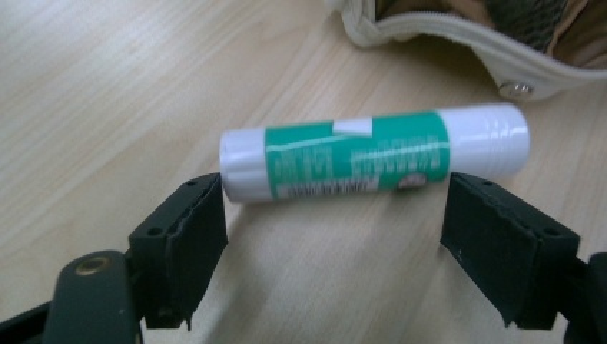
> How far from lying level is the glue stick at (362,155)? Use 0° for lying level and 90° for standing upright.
1 degree
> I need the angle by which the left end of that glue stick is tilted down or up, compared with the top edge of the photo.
7 degrees down
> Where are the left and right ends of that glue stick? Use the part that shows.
(221,173) and (529,135)
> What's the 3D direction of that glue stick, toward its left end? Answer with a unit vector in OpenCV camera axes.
(-0.99, 0.12, 0.00)
